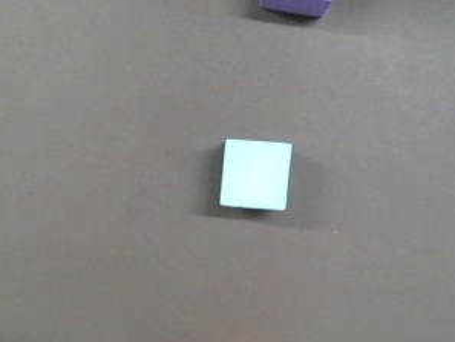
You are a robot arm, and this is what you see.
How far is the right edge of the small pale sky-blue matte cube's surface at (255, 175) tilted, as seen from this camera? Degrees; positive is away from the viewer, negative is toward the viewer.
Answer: 0
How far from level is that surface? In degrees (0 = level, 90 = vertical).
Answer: 3°
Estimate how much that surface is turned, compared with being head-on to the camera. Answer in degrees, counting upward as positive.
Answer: 2
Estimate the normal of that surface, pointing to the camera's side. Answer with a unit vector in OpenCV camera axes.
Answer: x=-0.05, y=-0.03, z=-1.00
